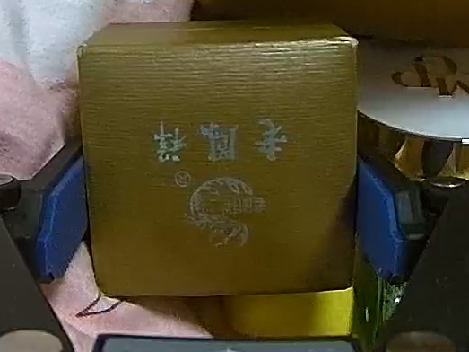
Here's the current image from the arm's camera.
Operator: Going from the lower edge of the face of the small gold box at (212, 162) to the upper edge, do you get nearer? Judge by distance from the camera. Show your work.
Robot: Normal (right, down, forward): x=0.01, y=0.29, z=-0.96
Result: yep
